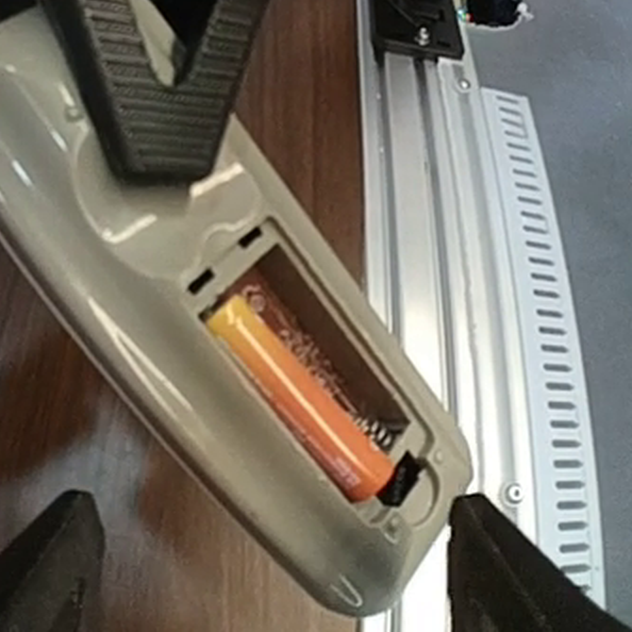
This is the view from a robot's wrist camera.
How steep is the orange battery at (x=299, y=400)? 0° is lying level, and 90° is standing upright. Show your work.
Ends: upper (x=220, y=307); lower (x=380, y=491)
Axis, lower to upper (right, down, forward): (-0.62, -0.76, -0.20)
Up: (0.21, -0.41, -0.89)
Result: 21 deg
